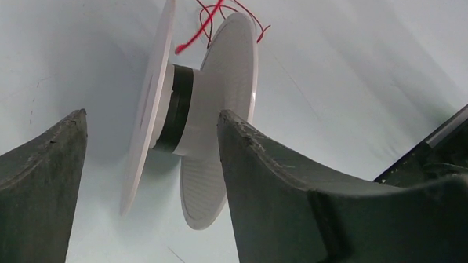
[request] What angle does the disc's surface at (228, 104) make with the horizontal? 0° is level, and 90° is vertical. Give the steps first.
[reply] Normal (right, down, forward): (-0.89, -0.17, -0.43)
Up: (0.37, -0.26, -0.89)
Result: 84 degrees
